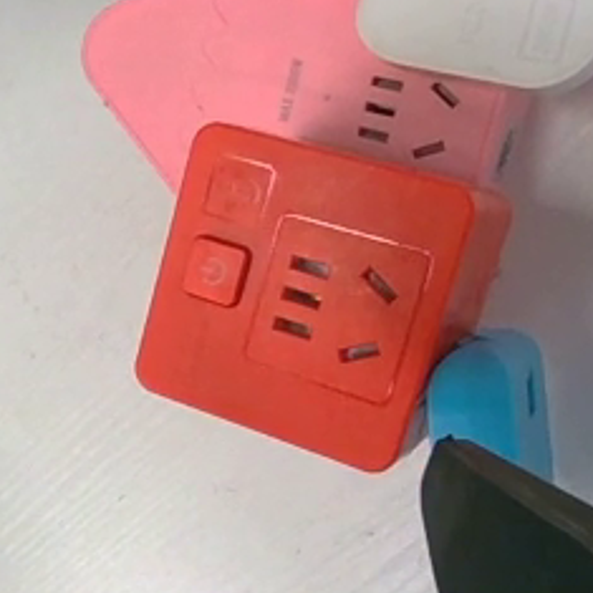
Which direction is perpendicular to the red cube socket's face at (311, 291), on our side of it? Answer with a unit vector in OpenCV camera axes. (-0.29, 0.03, -0.96)
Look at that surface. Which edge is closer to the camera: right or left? Right
